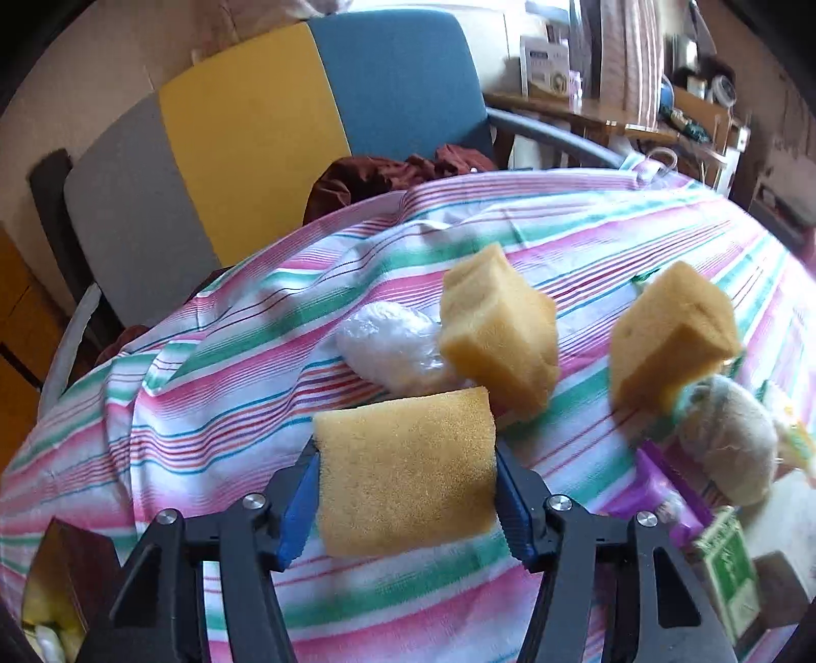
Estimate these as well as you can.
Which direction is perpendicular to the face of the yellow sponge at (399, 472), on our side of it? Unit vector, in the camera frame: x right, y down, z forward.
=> (-0.02, -0.43, -0.90)
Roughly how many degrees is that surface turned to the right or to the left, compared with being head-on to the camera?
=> left by 3°
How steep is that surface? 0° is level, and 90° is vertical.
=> 16°
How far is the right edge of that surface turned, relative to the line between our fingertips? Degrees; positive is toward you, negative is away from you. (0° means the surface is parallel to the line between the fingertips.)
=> 2
